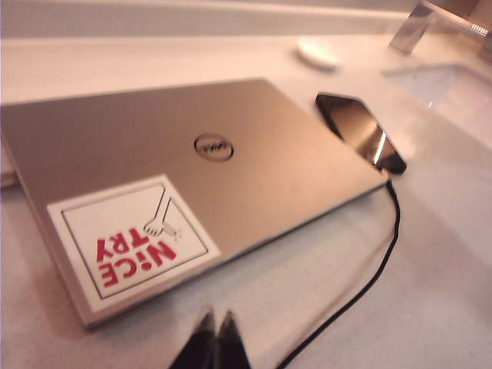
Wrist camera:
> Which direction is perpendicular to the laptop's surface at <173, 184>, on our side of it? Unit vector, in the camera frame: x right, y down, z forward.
(0.25, -0.72, -0.65)
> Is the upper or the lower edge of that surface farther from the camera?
upper
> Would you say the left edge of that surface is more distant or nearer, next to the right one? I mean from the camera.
nearer
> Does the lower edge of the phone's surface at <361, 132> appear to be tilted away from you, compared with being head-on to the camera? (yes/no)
no
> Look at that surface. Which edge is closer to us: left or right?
left
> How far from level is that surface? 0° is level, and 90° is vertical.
1°
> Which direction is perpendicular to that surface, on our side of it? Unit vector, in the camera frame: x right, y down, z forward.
(0.25, -0.71, -0.66)
